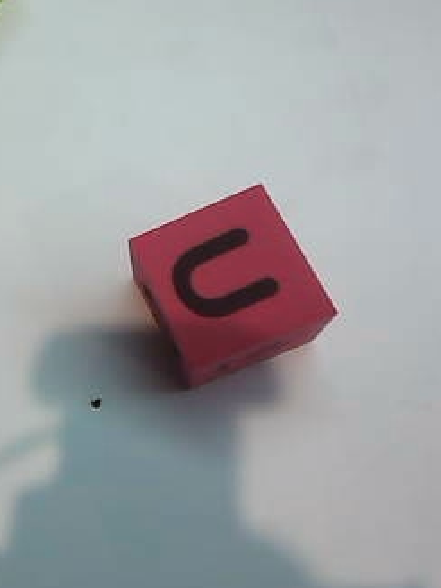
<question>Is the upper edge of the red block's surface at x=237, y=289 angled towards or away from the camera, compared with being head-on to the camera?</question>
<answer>away from the camera</answer>
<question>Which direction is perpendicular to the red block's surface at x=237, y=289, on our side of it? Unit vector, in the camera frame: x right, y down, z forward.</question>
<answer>x=0.06, y=-0.22, z=-0.97</answer>
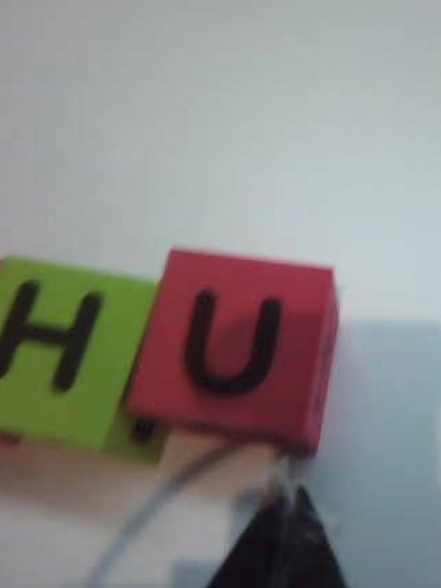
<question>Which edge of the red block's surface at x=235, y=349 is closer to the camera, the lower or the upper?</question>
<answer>the lower edge</answer>
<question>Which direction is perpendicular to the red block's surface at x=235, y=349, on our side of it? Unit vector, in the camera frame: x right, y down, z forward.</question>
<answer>x=-0.22, y=-0.33, z=-0.92</answer>
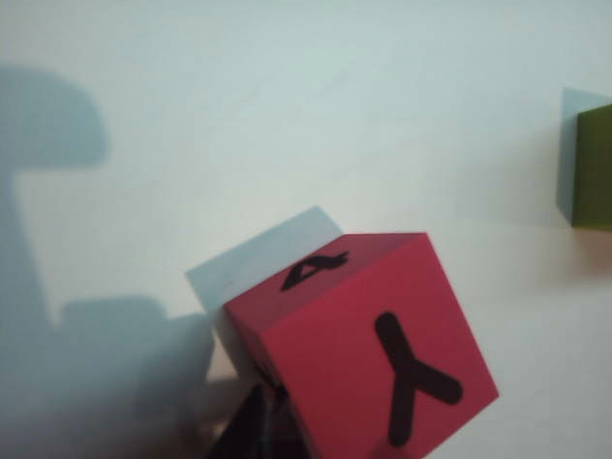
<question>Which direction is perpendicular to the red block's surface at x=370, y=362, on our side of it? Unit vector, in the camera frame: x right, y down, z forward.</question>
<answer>x=0.31, y=-0.02, z=-0.95</answer>
